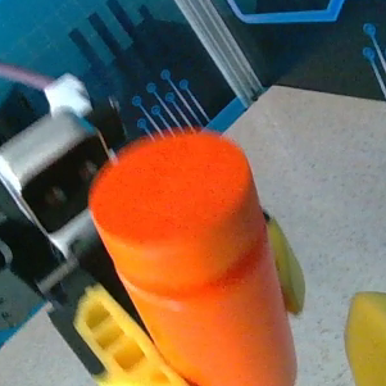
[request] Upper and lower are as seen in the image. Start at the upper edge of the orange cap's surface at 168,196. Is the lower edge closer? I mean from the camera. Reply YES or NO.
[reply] YES
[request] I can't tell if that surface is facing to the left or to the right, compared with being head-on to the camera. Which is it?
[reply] left
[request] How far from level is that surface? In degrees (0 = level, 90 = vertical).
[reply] 21°
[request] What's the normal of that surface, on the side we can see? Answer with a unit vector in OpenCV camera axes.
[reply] [-0.20, -0.67, -0.72]
